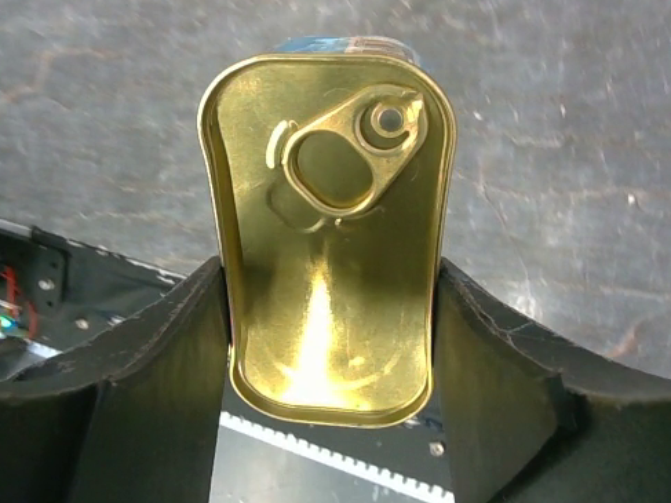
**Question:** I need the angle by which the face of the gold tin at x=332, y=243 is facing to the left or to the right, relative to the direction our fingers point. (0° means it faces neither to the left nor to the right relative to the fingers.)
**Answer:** Left by 8 degrees.

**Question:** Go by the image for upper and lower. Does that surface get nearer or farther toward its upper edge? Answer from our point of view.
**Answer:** Nearer.

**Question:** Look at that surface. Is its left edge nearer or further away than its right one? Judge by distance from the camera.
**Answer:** Further away.

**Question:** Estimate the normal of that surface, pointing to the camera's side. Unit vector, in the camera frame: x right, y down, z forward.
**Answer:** x=-0.13, y=0.43, z=-0.89

